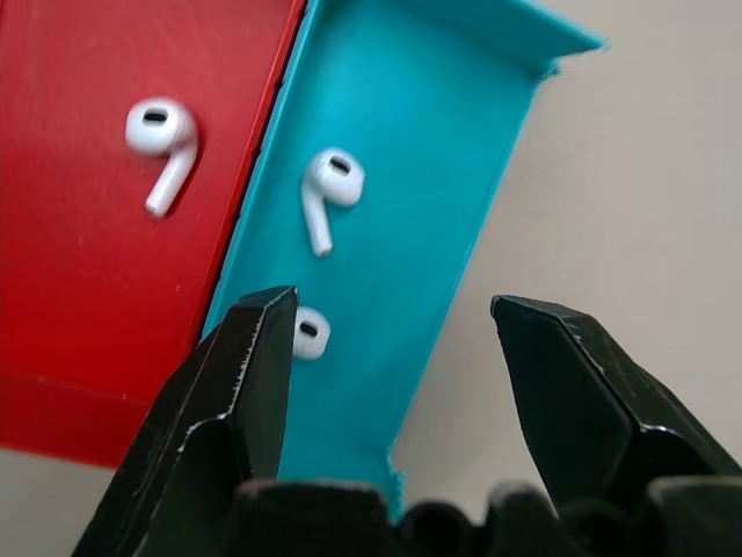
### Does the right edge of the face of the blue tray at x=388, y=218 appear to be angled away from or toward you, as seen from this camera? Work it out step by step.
Normal (right, down, forward): x=0.19, y=0.20, z=-0.96
Result: away

